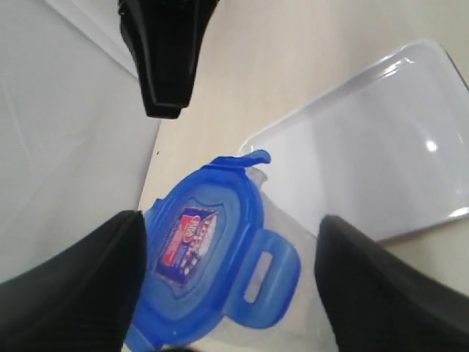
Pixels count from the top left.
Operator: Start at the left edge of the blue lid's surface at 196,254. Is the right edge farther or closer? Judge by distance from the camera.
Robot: Closer
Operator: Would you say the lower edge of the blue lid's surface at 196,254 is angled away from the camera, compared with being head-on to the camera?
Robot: No
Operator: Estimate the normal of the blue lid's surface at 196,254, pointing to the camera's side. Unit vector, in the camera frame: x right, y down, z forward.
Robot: x=-0.65, y=-0.48, z=-0.58
